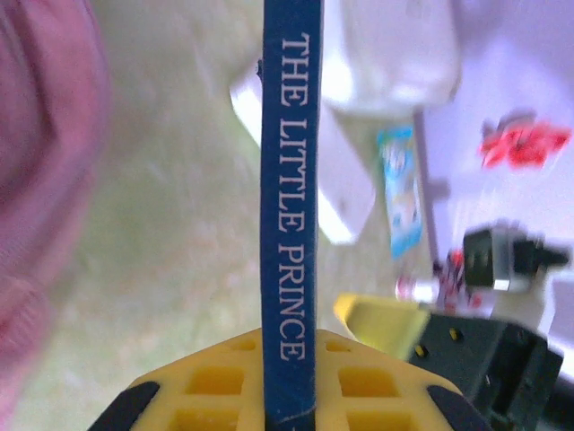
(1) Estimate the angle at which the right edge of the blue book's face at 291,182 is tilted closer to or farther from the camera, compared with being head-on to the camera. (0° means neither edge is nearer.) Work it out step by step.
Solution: Normal (right, down, forward): x=0.01, y=0.06, z=-1.00
Result: 2 deg farther
